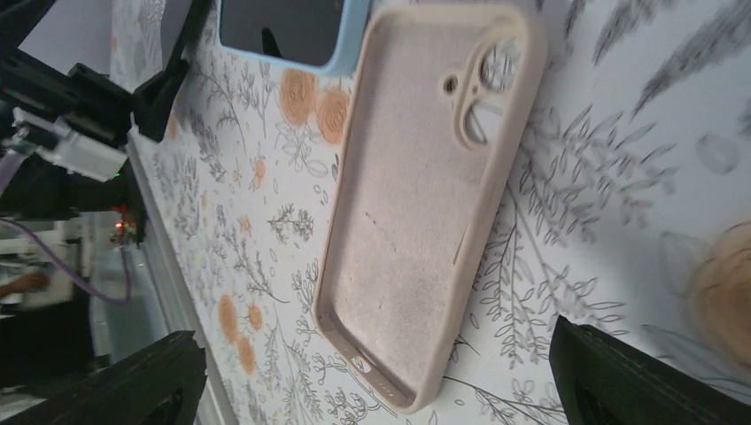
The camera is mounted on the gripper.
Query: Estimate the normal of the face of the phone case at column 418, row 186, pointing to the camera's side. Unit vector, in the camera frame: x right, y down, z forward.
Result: (-0.73, 0.04, -0.68)
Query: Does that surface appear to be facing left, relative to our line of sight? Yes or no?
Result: Yes.
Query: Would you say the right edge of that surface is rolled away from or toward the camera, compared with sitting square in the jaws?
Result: Toward.
